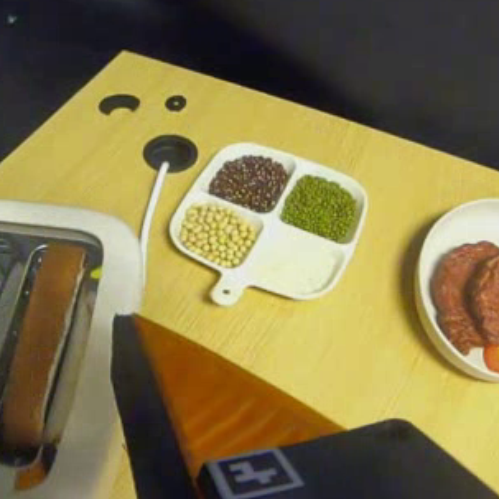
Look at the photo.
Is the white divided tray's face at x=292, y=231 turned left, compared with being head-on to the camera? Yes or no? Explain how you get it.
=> Normal (right, down, forward): (0.16, -0.52, -0.84)
Result: no
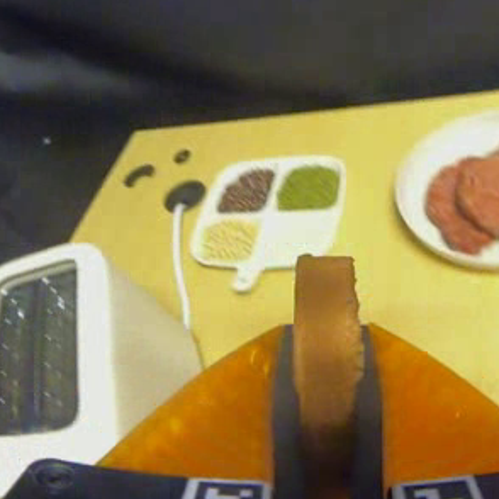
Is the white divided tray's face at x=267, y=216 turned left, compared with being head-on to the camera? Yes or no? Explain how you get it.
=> Normal (right, down, forward): (-0.34, -0.57, -0.75)
Result: yes
